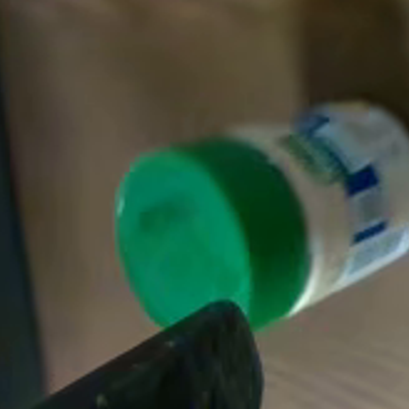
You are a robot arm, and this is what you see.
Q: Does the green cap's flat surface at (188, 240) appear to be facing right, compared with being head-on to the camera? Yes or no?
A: No
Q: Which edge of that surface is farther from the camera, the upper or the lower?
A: Lower
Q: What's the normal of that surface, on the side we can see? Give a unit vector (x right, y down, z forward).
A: [-0.79, 0.27, -0.55]
